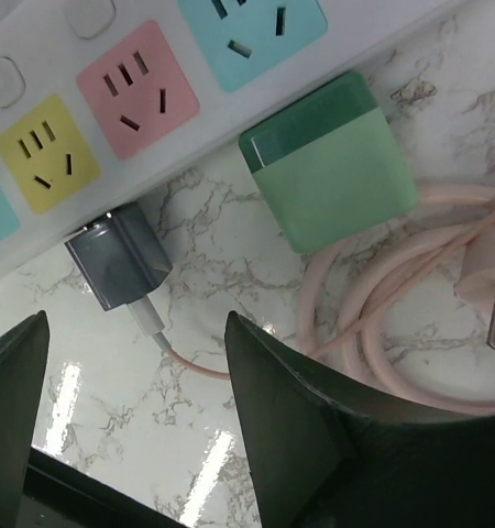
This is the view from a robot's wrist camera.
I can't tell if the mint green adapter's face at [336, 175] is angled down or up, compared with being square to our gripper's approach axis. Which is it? Up
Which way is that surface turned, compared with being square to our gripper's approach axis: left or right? Left
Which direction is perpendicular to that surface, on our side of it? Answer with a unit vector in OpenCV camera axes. [-0.12, 0.31, -0.94]
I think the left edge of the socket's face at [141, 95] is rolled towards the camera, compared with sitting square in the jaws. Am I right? No
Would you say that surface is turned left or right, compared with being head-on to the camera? Left
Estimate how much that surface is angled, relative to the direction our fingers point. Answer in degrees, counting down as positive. -32
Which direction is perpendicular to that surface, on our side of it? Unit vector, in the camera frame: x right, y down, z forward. [-0.10, 0.28, -0.95]
